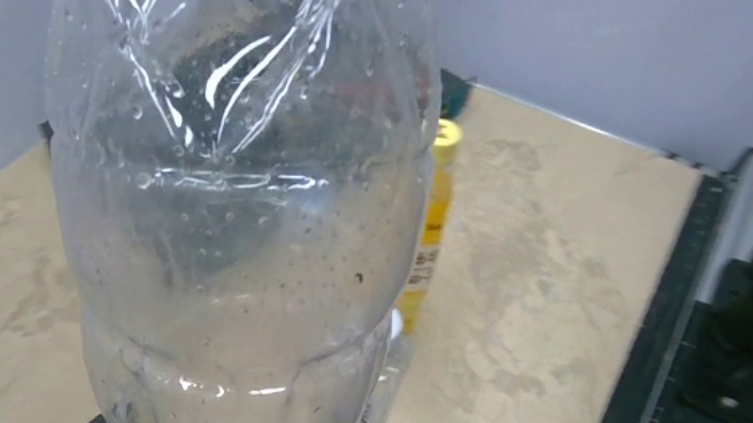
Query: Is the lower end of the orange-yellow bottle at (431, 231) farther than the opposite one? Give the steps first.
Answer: Ends: lower (406, 333); upper (456, 121)
Axis, upper to lower (right, down, forward): [-0.10, 0.80, 0.59]
Result: Yes
